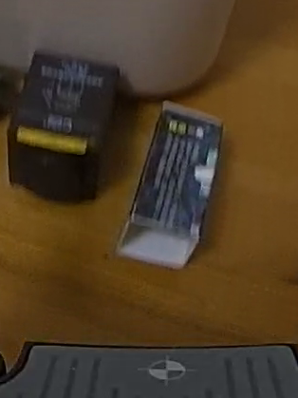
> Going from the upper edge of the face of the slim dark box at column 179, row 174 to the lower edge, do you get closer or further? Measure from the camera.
Closer.
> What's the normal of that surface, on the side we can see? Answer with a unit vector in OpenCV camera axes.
[0.09, -0.54, -0.84]
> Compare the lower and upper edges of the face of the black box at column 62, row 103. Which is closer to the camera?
Lower.
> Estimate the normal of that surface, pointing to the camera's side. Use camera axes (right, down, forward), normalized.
[0.11, -0.55, -0.83]
